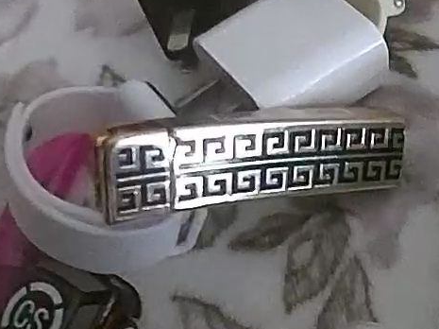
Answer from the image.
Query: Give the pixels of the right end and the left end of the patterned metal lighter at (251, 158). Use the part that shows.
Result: (406, 144) and (97, 180)
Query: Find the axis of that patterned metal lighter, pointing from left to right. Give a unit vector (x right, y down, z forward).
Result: (0.94, -0.11, 0.33)
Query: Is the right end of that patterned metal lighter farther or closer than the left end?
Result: farther
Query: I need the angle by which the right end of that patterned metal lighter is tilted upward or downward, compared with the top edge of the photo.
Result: upward by 7 degrees
